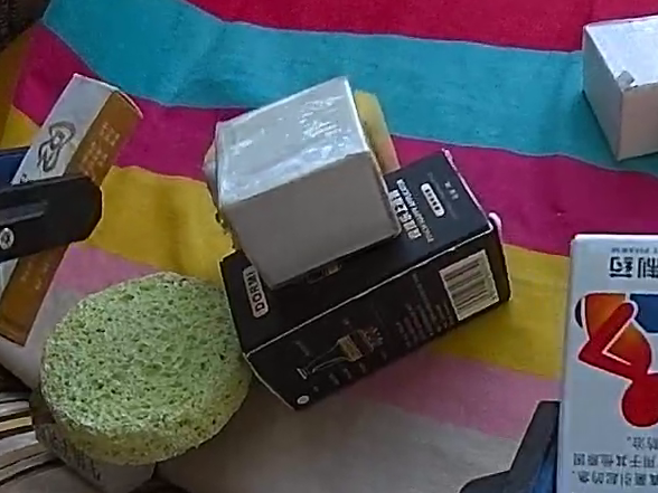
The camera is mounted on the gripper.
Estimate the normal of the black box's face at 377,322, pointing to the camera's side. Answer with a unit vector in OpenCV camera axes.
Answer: x=0.26, y=0.66, z=-0.71
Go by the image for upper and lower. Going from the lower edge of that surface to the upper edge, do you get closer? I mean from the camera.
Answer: yep
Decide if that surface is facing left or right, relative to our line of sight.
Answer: right
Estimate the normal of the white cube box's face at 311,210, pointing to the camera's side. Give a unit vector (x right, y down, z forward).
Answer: x=0.17, y=0.65, z=-0.74
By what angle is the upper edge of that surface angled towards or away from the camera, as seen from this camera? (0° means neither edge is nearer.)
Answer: towards by 39°
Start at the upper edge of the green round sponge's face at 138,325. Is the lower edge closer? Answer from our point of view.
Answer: yep
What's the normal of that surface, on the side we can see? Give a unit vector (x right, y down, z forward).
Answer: x=-0.04, y=-0.85, z=-0.53
